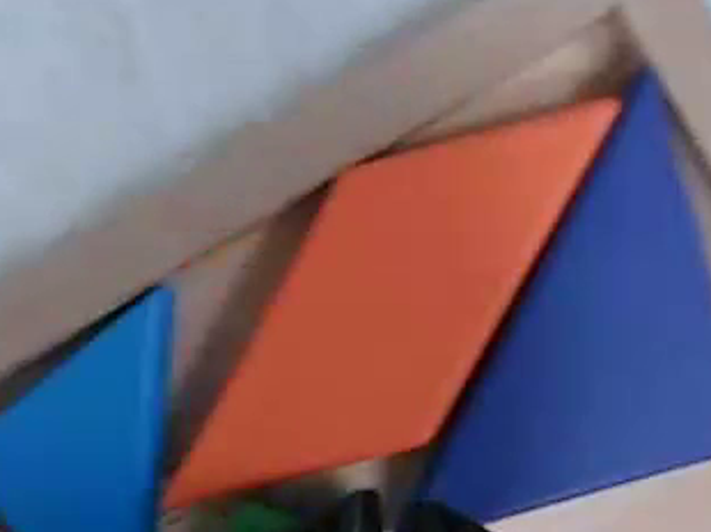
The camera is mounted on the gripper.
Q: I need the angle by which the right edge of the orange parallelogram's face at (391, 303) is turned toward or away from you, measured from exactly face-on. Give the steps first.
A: Normal (right, down, forward): [-0.07, 0.03, -1.00]
Result: 2° toward
